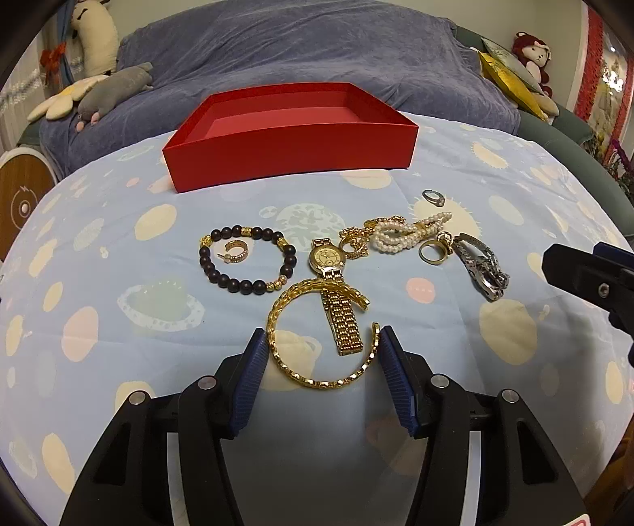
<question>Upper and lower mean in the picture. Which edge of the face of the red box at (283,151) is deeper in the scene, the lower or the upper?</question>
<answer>Lower.</answer>
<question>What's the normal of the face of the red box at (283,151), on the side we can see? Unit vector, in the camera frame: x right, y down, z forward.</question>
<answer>(0.19, 0.77, -0.61)</answer>
